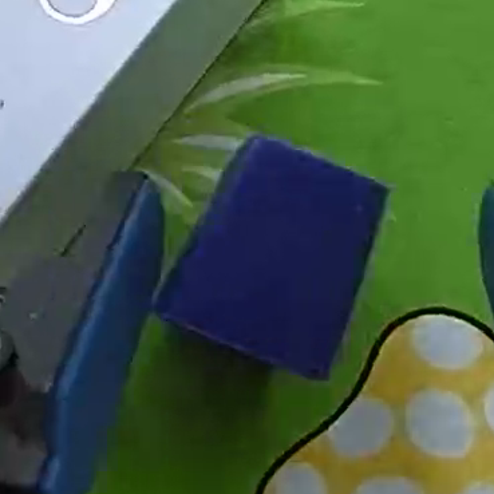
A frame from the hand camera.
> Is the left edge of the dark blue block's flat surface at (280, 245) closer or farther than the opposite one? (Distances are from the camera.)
Closer
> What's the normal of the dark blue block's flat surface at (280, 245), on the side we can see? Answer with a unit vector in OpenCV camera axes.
(0.21, -0.01, -0.98)
